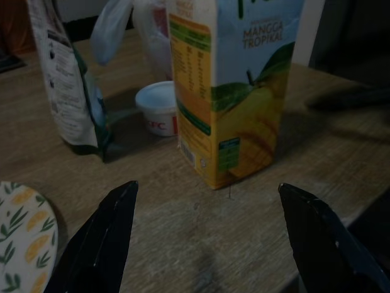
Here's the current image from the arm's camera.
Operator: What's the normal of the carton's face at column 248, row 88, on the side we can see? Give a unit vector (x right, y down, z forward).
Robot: x=0.42, y=0.53, z=-0.74
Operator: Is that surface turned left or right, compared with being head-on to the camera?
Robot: right
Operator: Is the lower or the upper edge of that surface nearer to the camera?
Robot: upper
